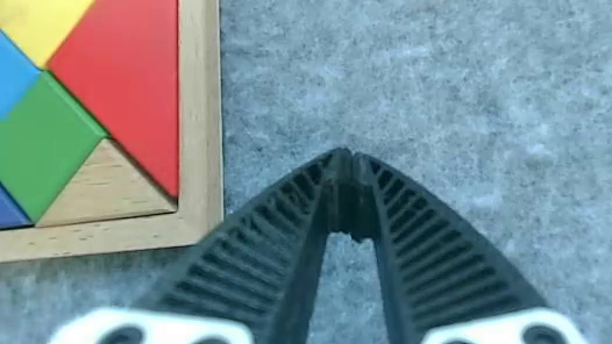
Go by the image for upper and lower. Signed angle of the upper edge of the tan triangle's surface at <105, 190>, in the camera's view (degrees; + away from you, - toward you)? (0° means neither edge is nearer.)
0

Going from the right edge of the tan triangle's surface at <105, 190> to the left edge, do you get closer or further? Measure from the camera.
Further.

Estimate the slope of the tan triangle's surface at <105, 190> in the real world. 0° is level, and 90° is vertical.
3°.

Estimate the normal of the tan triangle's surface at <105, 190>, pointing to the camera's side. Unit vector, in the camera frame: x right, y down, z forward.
[-0.37, 0.00, -0.93]

